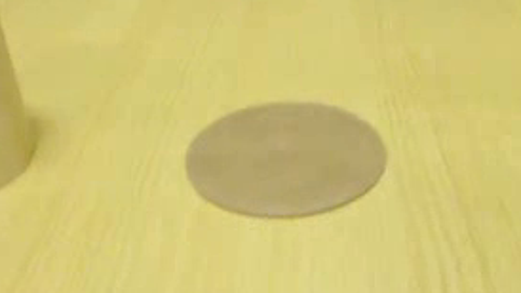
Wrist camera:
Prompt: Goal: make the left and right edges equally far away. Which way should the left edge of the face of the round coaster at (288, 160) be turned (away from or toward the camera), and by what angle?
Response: Turn it 3 degrees toward the camera.

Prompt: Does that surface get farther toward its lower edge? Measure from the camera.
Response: No.

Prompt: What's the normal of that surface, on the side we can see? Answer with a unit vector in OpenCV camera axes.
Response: x=-0.06, y=-0.81, z=-0.58

